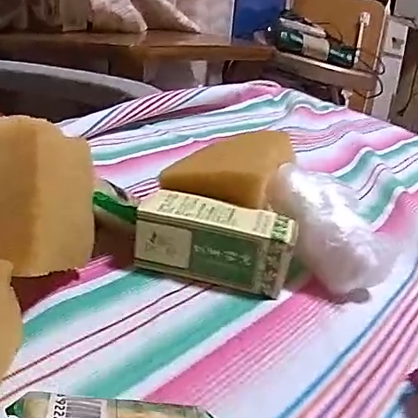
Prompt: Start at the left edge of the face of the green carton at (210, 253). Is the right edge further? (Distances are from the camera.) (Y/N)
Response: N

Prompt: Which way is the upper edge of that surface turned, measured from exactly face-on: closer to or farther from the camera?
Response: Closer.

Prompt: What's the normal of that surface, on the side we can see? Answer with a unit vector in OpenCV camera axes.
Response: (-0.20, 0.31, -0.93)

